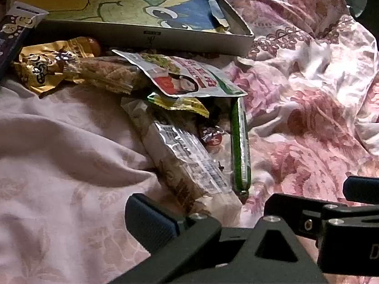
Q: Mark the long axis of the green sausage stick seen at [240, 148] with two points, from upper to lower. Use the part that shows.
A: [235, 97] and [242, 200]
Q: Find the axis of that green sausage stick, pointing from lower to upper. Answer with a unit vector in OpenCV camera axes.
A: x=0.04, y=-0.72, z=0.69
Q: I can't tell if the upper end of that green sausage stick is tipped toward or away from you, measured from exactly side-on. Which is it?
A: Away
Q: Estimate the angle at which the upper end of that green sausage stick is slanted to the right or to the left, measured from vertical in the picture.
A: 4 deg left
